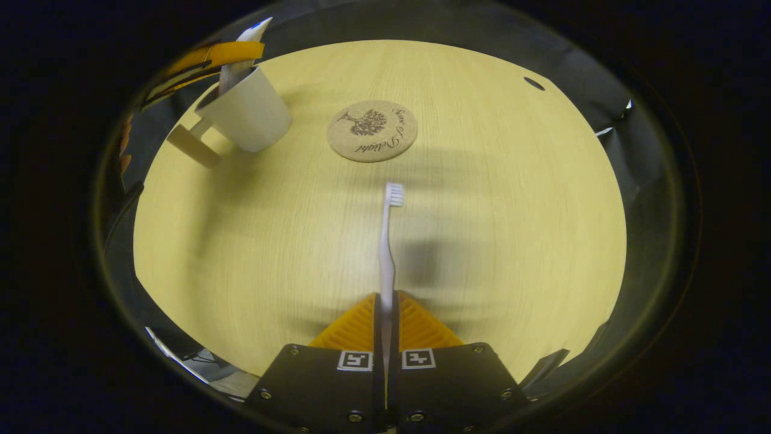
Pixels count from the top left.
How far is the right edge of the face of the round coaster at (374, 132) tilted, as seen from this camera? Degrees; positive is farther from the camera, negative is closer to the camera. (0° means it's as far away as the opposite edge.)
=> -4
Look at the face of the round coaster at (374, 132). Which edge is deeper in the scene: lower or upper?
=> The upper edge
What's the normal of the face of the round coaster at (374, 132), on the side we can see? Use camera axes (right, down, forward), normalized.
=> x=0.00, y=-0.22, z=-0.98
